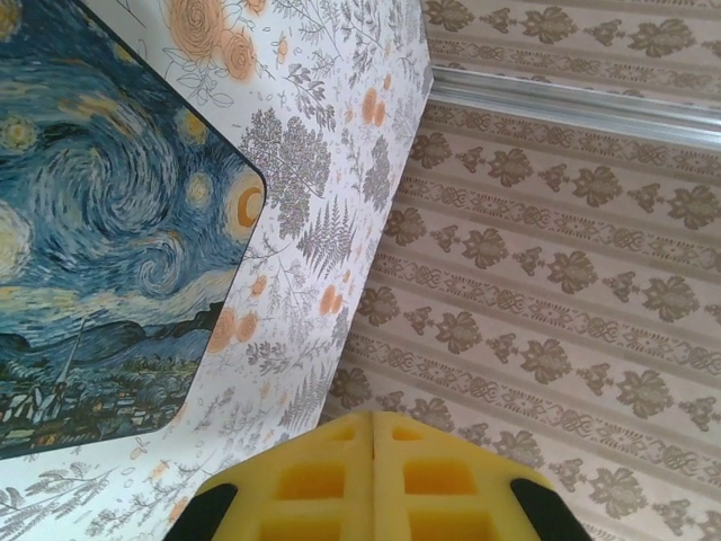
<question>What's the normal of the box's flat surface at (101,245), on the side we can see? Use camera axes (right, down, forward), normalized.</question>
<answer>x=0.91, y=0.29, z=-0.30</answer>
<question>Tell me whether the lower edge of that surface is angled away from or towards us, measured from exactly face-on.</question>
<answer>Away</answer>
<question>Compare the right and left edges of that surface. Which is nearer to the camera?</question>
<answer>Left</answer>
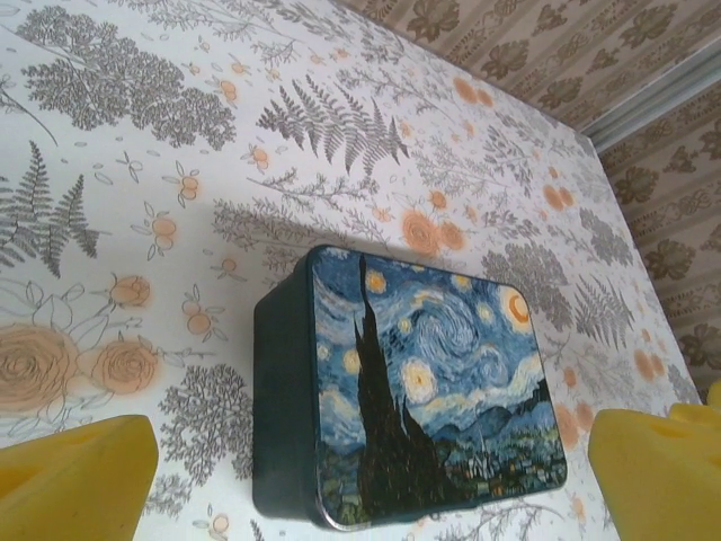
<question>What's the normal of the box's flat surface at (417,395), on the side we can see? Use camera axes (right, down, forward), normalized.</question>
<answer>x=0.56, y=-0.38, z=-0.74</answer>
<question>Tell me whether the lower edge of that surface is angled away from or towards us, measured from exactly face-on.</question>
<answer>Towards</answer>
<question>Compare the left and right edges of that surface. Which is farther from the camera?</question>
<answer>Right</answer>
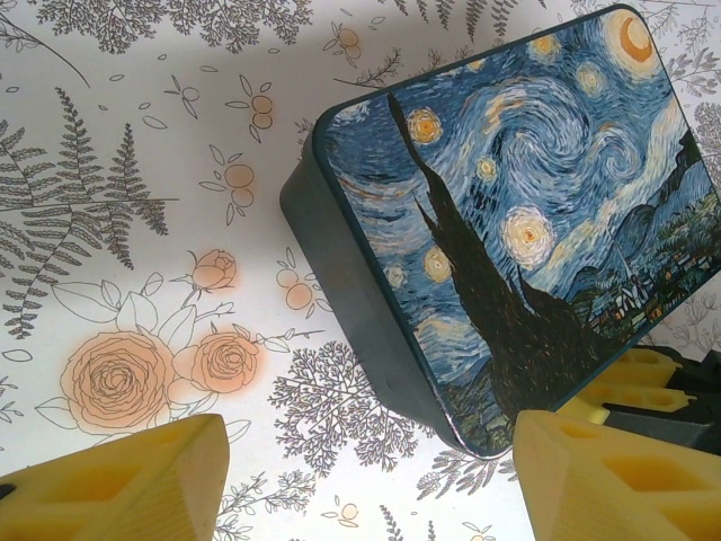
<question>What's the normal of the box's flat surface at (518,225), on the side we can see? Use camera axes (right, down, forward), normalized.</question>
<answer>x=0.34, y=-0.09, z=-0.93</answer>
